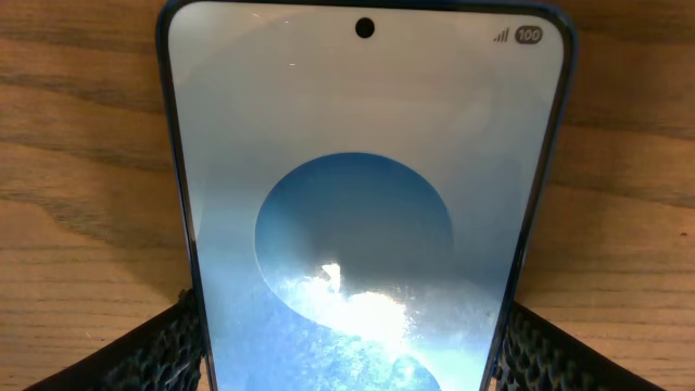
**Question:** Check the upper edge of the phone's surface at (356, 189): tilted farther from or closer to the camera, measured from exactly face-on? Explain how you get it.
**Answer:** Normal (right, down, forward): (-0.02, 0.36, -0.93)
Result: closer

